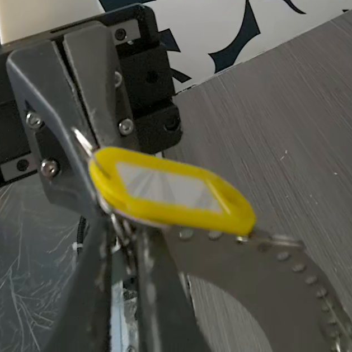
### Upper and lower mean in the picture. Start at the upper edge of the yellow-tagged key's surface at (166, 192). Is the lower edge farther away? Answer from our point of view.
No

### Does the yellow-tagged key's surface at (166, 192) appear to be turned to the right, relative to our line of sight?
Yes

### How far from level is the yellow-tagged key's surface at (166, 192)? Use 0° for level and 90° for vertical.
48 degrees

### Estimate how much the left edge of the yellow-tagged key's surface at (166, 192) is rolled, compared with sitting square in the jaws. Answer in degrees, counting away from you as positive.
-20

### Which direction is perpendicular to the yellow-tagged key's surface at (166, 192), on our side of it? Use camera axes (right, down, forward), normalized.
(0.39, -0.77, -0.51)

